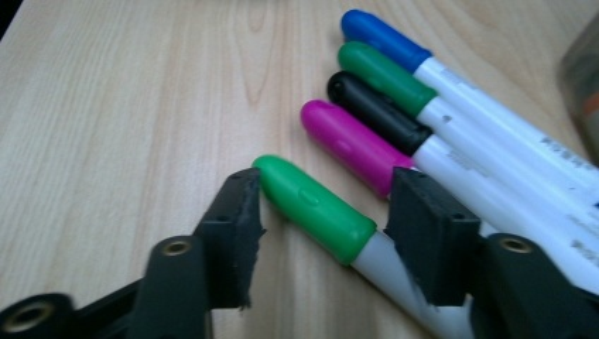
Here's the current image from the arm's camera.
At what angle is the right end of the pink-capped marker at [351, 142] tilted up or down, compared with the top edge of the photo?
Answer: Down by 38 degrees
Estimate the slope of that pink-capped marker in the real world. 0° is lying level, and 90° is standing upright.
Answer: 1 degree
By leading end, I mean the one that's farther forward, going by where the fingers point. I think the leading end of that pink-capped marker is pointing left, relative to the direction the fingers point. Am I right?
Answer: Yes
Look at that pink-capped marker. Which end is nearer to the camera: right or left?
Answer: Right
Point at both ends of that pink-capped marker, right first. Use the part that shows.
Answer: [400, 180] and [304, 106]
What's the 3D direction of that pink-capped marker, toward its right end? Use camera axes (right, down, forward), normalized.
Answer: [0.72, 0.62, -0.32]
